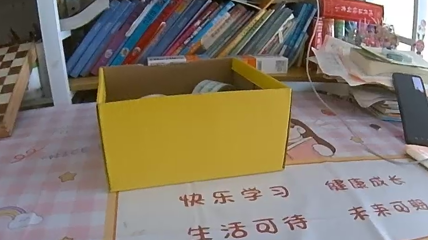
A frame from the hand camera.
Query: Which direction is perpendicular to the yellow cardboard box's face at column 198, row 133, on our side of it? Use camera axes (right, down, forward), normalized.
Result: [0.29, 0.36, -0.89]
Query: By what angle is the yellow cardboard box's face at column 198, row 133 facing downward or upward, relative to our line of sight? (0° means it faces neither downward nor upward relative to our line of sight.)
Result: 24 degrees down
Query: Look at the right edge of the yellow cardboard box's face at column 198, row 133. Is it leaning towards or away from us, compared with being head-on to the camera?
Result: away
